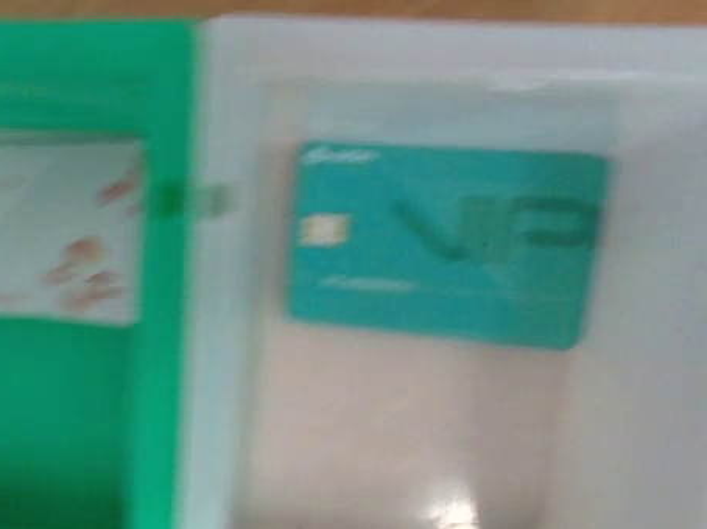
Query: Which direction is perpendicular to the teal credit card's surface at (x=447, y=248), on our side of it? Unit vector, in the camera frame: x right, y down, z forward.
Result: [0.08, 0.04, -1.00]
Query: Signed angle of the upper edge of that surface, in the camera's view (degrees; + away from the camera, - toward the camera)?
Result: -1
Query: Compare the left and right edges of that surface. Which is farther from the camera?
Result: Right
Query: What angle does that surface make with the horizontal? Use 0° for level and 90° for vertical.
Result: 4 degrees
